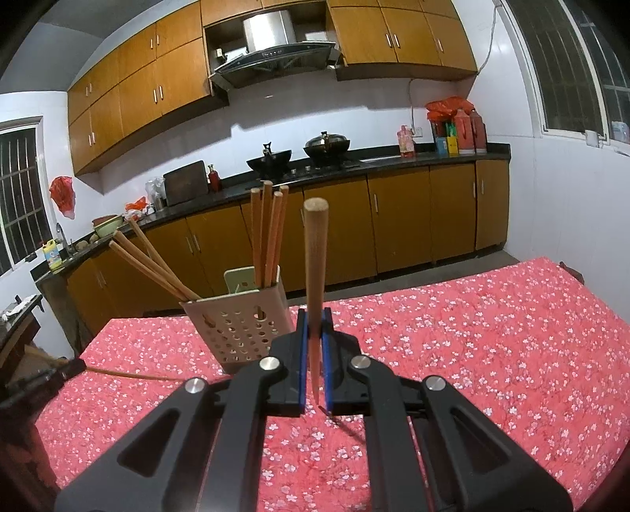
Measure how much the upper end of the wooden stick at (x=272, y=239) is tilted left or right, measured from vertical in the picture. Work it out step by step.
Ends: upper (x=278, y=191); lower (x=267, y=287)
Result: Right by 7 degrees

